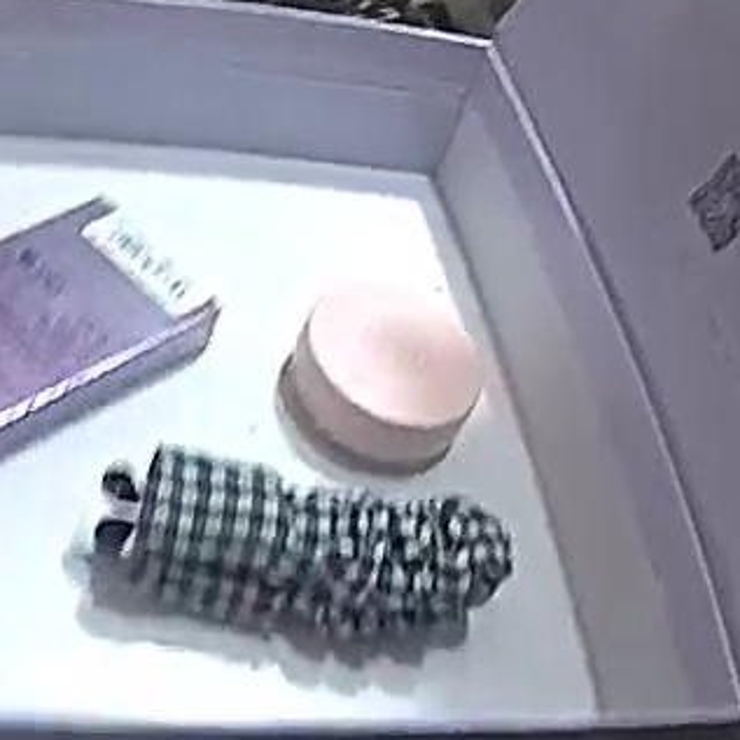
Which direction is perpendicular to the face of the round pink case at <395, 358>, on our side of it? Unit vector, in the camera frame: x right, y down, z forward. (0.32, -0.62, -0.72)
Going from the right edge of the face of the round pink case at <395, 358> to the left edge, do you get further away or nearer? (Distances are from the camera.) Nearer.
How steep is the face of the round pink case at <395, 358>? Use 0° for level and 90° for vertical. 1 deg.
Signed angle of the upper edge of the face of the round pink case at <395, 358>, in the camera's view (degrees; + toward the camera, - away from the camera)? -41
